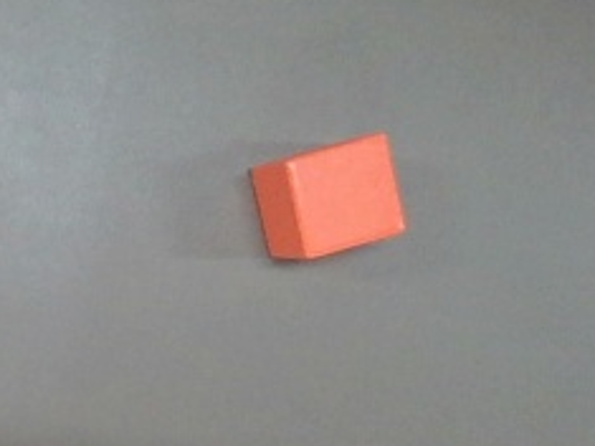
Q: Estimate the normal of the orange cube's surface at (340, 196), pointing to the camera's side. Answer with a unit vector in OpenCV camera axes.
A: x=0.41, y=-0.01, z=-0.91
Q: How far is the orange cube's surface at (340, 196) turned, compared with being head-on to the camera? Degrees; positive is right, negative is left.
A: 26
